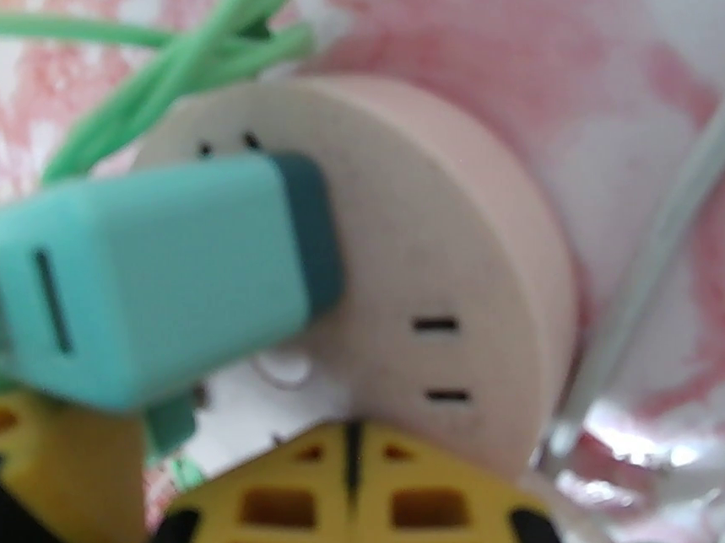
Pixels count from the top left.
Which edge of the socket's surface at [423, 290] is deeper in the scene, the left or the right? Left
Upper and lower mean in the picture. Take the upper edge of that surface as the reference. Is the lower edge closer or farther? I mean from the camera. Farther
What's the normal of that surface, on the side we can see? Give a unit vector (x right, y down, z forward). x=-0.48, y=0.31, z=-0.83
